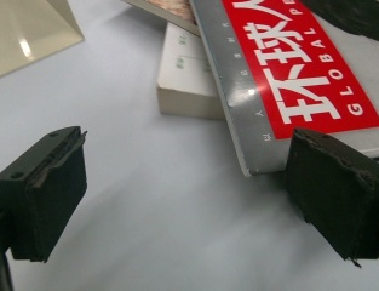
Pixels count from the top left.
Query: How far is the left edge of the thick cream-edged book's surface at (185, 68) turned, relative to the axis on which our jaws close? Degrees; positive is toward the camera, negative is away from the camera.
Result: 5
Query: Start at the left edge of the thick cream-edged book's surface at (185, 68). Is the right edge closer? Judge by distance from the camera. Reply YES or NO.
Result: NO
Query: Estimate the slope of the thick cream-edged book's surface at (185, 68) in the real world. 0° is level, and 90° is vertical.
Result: 2°
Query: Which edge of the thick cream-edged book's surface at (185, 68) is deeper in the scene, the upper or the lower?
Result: Upper
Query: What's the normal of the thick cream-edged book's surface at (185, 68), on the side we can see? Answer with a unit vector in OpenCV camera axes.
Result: x=0.16, y=-0.52, z=-0.84
